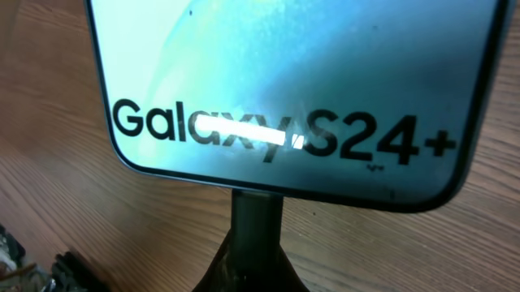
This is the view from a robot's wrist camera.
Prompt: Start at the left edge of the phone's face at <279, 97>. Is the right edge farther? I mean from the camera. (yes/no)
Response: No

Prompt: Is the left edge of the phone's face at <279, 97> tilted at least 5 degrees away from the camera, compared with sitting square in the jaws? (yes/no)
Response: Yes

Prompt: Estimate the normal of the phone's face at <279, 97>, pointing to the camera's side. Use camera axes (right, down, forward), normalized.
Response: x=-0.25, y=0.30, z=-0.92

